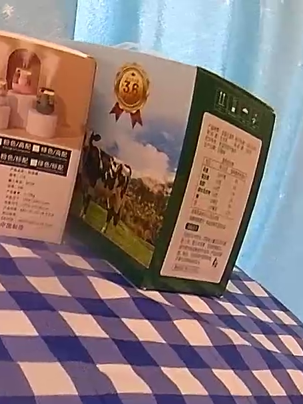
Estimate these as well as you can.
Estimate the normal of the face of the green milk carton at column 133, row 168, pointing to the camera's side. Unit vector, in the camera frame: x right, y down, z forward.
[-0.68, -0.09, -0.73]
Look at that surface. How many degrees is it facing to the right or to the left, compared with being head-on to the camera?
45 deg left
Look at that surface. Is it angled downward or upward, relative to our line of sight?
up
